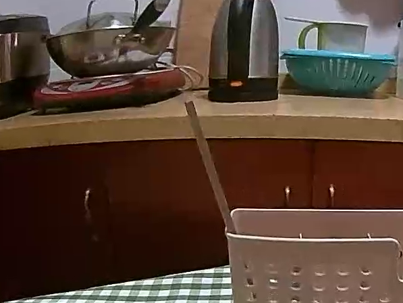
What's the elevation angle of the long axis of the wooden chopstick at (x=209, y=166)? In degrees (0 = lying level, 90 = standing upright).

73 degrees

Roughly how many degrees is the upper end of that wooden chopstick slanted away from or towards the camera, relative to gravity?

Towards by 5 degrees

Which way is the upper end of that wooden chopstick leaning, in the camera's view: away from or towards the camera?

Towards

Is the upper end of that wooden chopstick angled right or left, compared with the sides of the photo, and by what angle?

Left by 19 degrees

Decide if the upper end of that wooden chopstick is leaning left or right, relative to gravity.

Left

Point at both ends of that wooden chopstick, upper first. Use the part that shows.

(x=188, y=99) and (x=233, y=233)

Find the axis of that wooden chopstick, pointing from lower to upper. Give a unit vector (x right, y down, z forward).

[-0.32, -0.91, -0.27]

